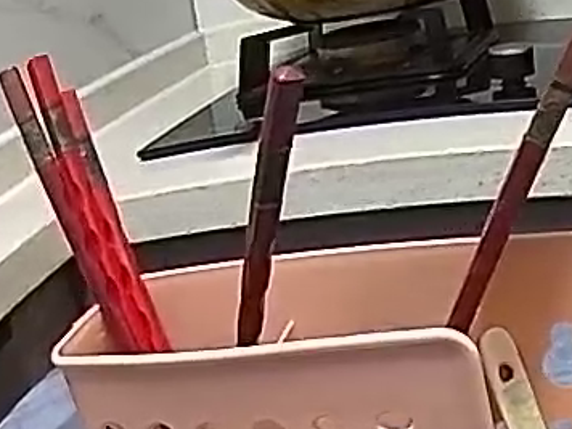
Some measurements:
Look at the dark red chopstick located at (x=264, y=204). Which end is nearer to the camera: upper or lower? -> upper
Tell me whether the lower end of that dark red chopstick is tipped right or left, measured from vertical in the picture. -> left
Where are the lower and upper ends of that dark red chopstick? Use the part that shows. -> (x=247, y=346) and (x=288, y=64)
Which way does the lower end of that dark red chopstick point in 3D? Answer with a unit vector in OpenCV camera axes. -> (-0.10, 0.77, 0.63)
